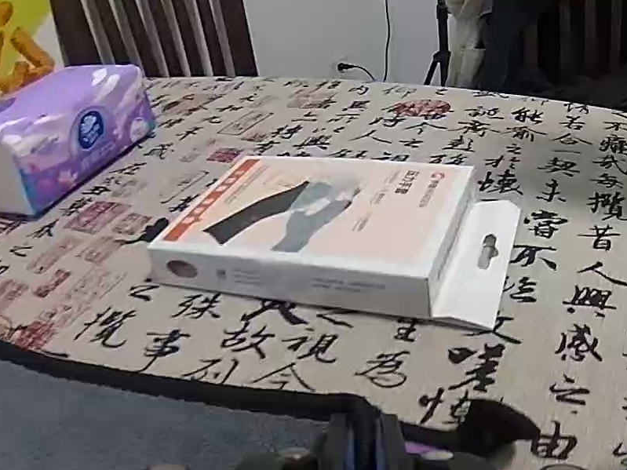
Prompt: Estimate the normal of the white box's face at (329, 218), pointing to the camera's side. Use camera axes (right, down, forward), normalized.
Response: x=-0.15, y=-0.84, z=-0.53

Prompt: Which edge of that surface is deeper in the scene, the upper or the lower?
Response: Upper

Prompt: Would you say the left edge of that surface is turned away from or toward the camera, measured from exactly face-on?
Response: Away

